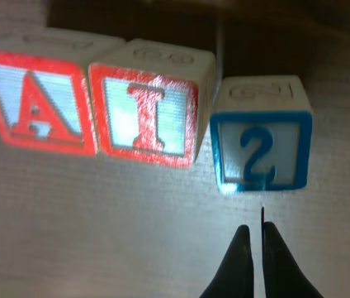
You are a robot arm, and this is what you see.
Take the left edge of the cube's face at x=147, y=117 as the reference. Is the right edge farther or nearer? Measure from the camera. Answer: Nearer
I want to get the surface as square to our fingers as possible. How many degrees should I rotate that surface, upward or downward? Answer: Turn it up by 8 degrees
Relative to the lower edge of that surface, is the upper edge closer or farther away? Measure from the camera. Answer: Closer
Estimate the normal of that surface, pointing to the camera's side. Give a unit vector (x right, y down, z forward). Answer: x=-0.25, y=0.53, z=-0.81
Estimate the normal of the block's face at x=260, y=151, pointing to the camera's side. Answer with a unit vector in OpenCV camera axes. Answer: x=-0.25, y=0.51, z=-0.82
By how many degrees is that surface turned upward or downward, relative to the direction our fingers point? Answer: Down by 6 degrees
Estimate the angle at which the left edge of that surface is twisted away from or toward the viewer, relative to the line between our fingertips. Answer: Away by 1 degree
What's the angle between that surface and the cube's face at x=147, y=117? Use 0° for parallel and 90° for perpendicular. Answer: 1 degree
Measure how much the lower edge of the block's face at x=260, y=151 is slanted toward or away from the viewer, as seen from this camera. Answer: Away by 31 degrees
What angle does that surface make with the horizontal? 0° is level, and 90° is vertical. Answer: 2 degrees
